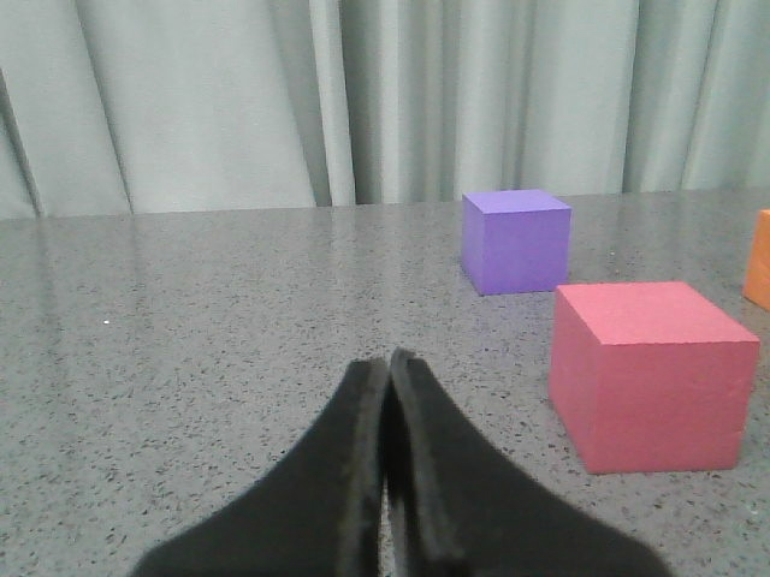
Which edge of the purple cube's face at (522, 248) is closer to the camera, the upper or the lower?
Upper.
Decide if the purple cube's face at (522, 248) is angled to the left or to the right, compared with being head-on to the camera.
Right.
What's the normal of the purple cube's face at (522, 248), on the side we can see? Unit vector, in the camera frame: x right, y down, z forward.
x=0.10, y=0.39, z=-0.91
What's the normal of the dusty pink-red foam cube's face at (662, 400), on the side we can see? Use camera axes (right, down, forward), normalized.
x=0.01, y=0.38, z=-0.93
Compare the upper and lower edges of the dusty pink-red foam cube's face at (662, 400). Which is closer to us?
Upper.
